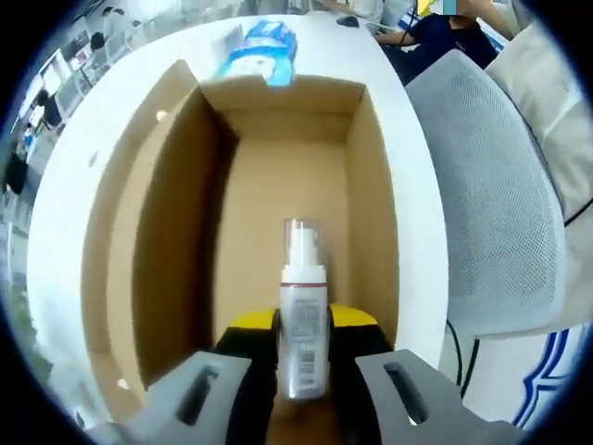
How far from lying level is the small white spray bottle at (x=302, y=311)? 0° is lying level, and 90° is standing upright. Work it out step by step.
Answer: Ends: lower (x=302, y=400); upper (x=301, y=219)
Axis, upper to lower (right, down, forward): (-0.01, 0.91, -0.42)
Up: (0.05, -0.28, -0.96)
Result: 9°
